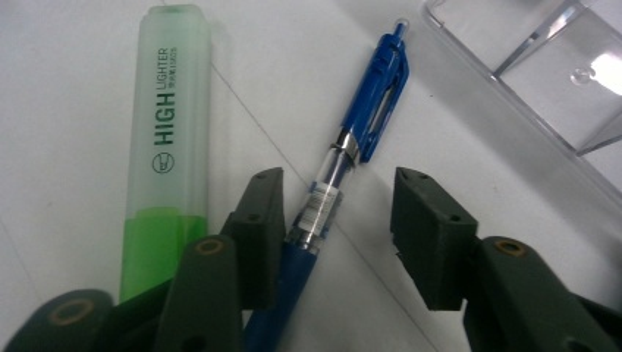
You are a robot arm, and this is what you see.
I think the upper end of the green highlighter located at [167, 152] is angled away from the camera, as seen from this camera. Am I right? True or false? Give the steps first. Ends: upper [182, 2]; lower [154, 299]
Axis, lower to upper (right, down, forward): (-0.04, -0.96, 0.27)
Result: true
